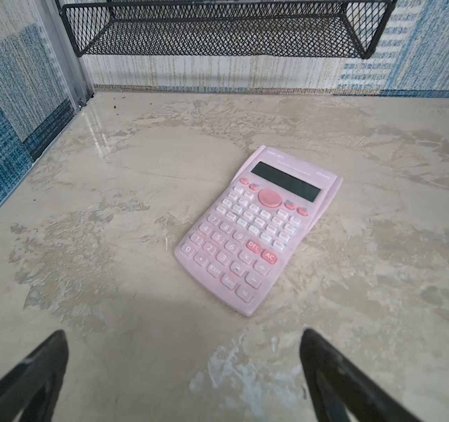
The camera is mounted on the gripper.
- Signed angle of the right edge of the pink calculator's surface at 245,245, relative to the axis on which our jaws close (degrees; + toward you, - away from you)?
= 6
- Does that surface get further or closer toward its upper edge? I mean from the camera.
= Further.
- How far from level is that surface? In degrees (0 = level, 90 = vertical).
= 4°.
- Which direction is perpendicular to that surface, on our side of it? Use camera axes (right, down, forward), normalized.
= [0.02, -0.61, -0.79]
